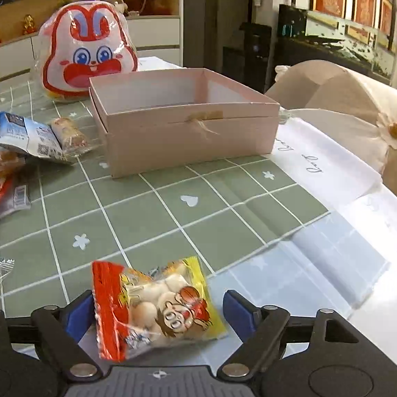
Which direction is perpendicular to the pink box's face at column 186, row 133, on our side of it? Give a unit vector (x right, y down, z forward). x=0.41, y=0.55, z=-0.73
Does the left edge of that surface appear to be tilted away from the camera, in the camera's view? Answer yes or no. no
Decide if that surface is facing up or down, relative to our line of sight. down
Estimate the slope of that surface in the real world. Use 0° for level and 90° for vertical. 85°
